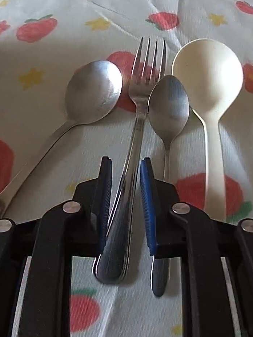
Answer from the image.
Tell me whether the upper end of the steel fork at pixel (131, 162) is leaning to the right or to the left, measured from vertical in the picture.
to the right
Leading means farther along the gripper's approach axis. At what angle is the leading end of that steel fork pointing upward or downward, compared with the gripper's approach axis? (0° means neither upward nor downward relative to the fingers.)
42° upward
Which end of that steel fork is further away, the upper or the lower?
the upper end
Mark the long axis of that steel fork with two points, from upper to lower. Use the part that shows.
(149, 38) and (110, 284)
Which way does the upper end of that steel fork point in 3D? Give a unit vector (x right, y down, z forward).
x=0.16, y=-0.94, z=0.30
